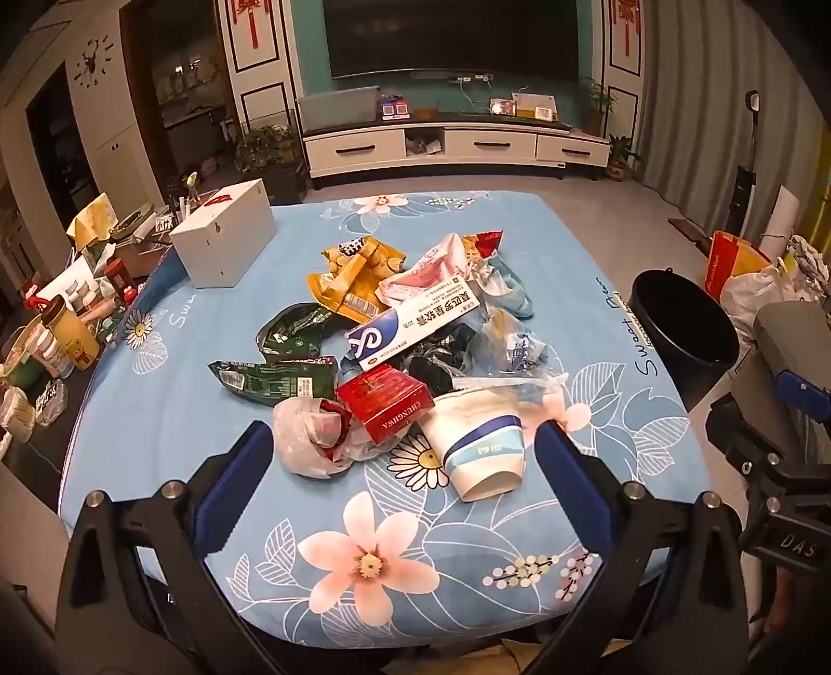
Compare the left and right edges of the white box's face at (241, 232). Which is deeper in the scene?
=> the right edge
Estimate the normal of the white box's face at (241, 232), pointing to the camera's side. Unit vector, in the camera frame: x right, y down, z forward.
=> (0.99, 0.06, -0.13)
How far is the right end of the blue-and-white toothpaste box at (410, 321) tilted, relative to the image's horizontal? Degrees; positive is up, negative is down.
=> 30
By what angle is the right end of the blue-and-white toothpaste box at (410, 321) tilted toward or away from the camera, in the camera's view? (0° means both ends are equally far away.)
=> away from the camera by 9°
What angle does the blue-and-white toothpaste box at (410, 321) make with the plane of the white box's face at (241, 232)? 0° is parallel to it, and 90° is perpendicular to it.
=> 53°
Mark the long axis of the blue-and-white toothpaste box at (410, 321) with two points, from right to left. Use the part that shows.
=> (470, 287) and (350, 356)
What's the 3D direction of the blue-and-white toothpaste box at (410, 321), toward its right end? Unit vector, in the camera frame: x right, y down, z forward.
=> (0.85, -0.50, 0.13)
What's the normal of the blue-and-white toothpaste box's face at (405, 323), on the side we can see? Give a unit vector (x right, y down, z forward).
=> (0.03, -0.21, -0.98)
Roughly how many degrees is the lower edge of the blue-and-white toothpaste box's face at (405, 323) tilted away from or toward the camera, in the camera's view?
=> toward the camera by 14°
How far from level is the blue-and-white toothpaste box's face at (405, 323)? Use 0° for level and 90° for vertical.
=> 30°
